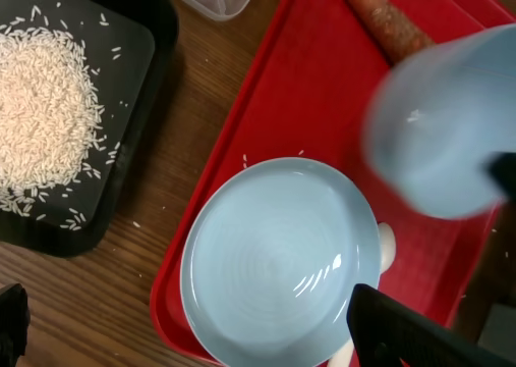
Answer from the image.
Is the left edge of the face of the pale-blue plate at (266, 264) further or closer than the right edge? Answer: closer
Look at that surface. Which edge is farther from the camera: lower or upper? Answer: lower
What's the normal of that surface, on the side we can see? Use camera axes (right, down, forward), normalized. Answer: (0.41, 0.08, -0.91)
